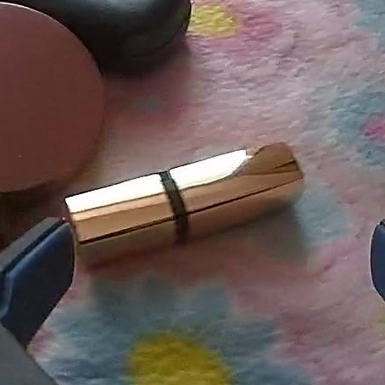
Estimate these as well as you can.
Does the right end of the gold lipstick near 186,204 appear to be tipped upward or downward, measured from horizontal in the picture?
Upward
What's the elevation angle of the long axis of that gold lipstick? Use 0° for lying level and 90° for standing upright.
2 degrees
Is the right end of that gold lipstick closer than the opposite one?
No
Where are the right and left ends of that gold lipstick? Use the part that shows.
301,169 and 71,236
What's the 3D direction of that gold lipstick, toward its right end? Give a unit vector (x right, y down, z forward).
x=0.93, y=-0.27, z=0.23
